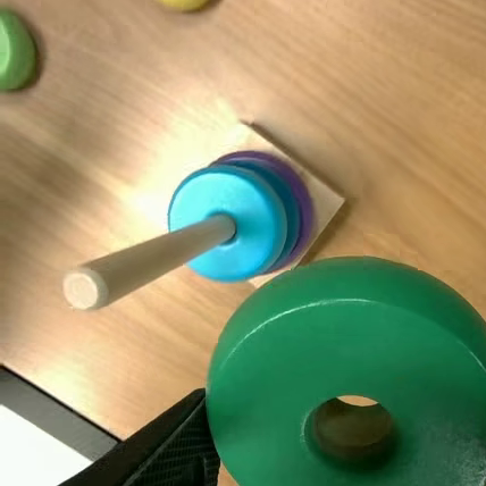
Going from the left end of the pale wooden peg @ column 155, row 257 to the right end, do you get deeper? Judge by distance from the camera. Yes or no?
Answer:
Yes
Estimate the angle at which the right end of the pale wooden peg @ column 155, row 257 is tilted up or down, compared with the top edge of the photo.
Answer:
Up by 25 deg
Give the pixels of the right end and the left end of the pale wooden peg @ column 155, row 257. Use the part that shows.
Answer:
column 233, row 221 and column 67, row 298
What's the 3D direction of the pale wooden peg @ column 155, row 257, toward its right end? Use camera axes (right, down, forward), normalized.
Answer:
x=0.32, y=-0.21, z=0.92
